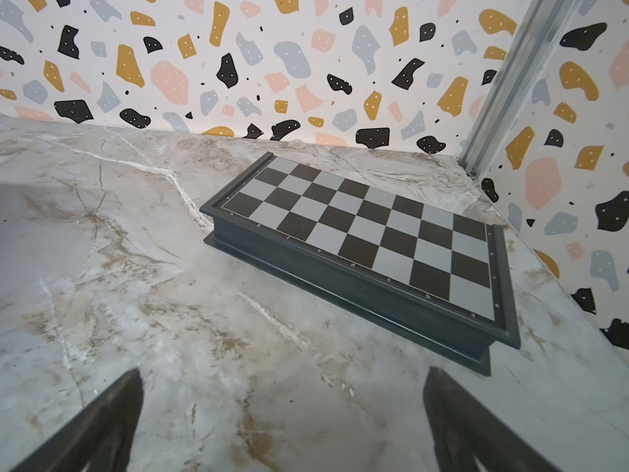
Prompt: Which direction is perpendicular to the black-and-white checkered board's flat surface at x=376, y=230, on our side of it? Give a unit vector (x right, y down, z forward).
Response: (0.13, -0.74, -0.66)

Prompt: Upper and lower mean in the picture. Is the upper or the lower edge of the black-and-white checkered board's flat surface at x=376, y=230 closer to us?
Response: lower

